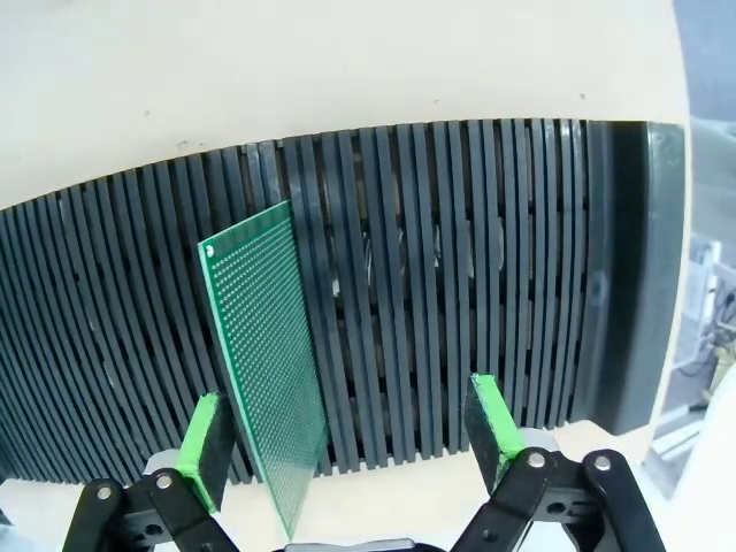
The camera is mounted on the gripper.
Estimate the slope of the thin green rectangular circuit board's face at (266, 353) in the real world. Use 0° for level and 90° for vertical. 77 deg
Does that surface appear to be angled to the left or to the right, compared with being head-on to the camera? to the right
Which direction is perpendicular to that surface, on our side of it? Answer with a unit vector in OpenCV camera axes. [0.99, -0.06, -0.13]
